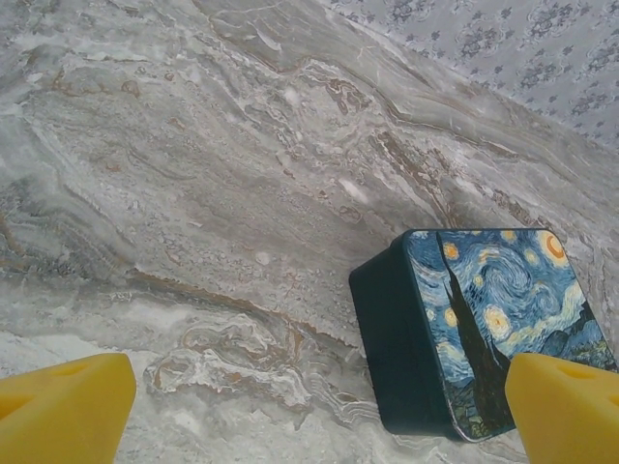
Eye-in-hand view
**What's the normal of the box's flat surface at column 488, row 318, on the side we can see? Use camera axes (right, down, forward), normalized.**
x=0.42, y=-0.40, z=-0.82

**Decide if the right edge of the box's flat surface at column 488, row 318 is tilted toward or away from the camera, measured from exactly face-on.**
away

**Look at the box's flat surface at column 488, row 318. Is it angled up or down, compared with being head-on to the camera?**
up

